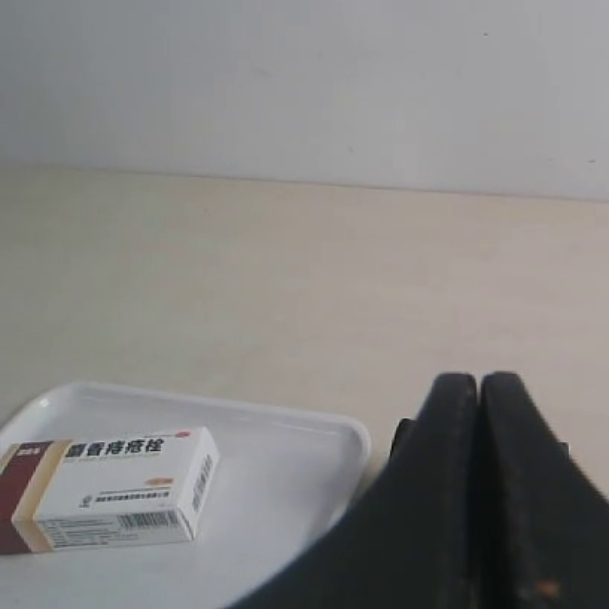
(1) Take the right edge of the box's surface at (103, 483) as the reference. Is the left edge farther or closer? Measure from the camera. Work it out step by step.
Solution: Normal (right, down, forward): (-0.22, -0.77, -0.60)
Result: farther
